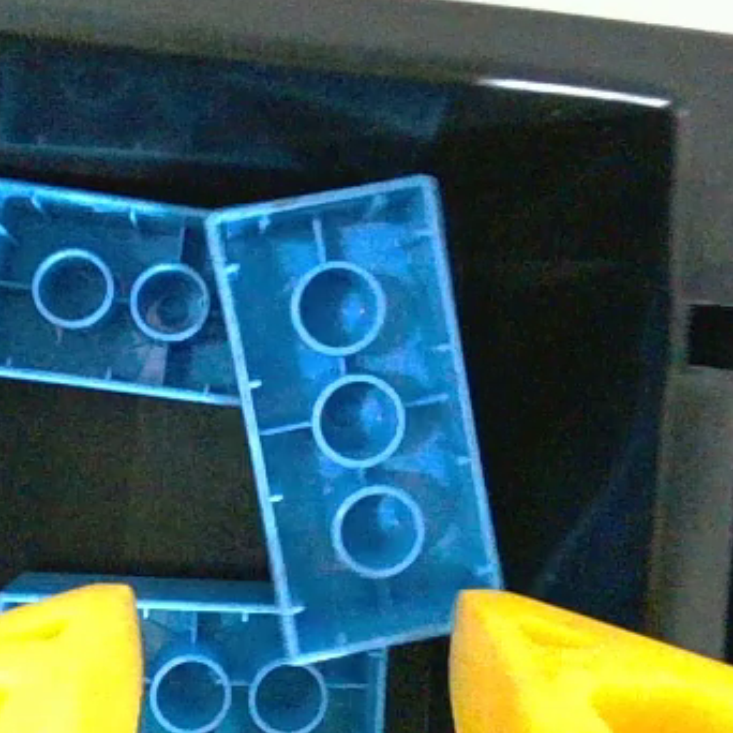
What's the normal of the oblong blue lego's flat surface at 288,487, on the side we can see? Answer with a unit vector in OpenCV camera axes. [0.07, 0.01, -1.00]
